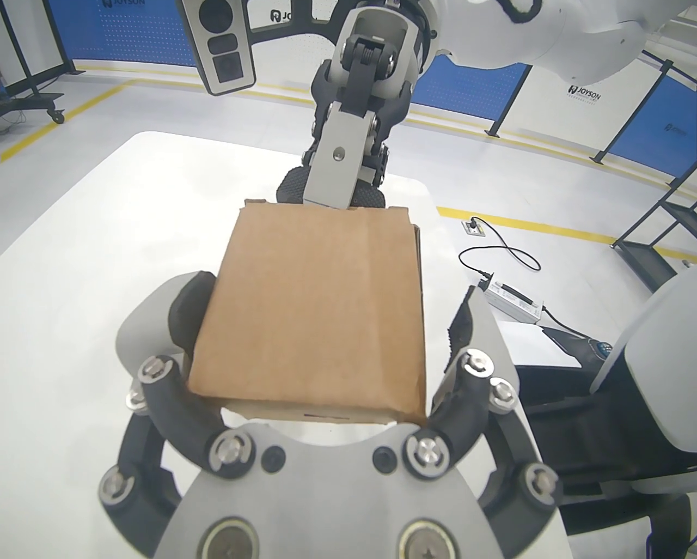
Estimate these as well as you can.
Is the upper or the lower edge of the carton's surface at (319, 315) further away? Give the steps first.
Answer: Normal (right, down, forward): [0.07, -0.50, -0.86]
Result: The upper edge
